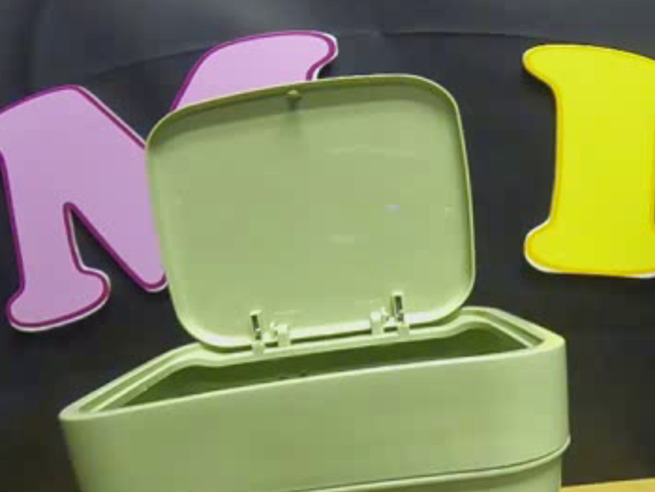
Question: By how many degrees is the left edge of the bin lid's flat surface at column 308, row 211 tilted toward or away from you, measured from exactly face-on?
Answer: Away by 5 deg

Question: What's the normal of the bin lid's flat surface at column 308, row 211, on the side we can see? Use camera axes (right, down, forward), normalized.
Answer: (-0.06, 0.02, -1.00)

